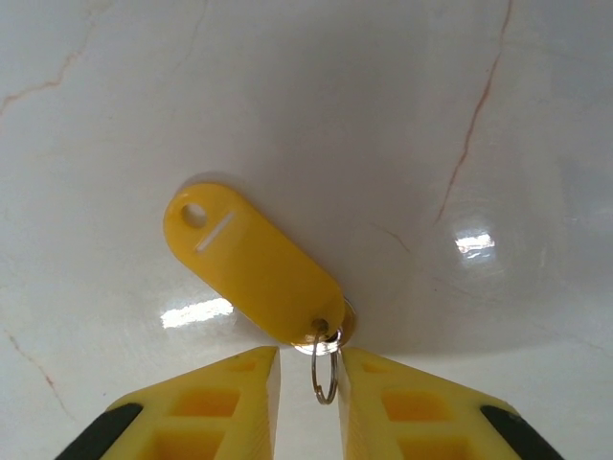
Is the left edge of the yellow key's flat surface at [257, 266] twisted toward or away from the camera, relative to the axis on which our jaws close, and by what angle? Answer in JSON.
{"direction": "away", "degrees": 4}
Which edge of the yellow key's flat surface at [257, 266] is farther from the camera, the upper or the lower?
the lower edge
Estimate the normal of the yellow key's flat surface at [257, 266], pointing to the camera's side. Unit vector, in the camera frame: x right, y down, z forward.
[-0.07, 0.30, -0.95]
